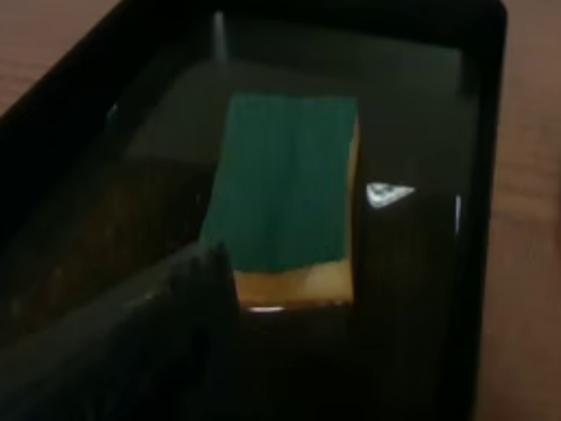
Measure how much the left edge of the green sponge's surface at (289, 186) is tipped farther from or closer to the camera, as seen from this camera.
2 degrees farther
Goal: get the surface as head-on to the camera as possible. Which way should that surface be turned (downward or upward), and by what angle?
Turn it 42 degrees down
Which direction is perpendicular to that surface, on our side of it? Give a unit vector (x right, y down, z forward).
(-0.03, -0.65, -0.76)
